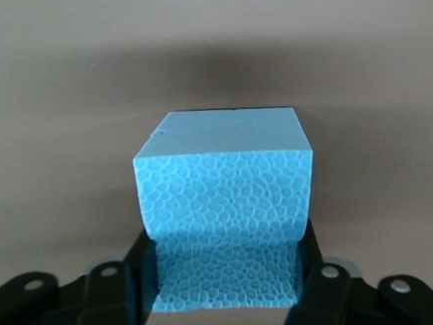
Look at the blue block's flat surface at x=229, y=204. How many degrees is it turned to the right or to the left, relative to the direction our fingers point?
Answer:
To the right by 2 degrees
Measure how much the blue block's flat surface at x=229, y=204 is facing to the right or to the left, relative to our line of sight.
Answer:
To the left by 2 degrees
